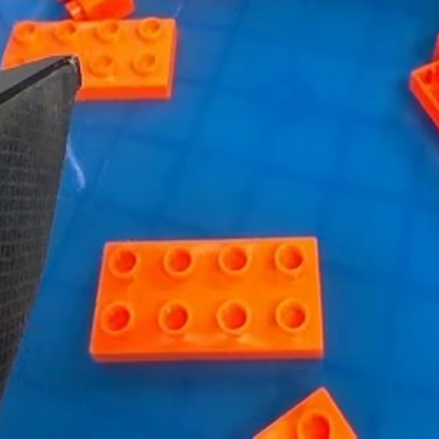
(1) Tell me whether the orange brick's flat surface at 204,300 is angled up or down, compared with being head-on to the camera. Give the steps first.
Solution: Normal (right, down, forward): (-0.12, -0.43, -0.90)
Result: up
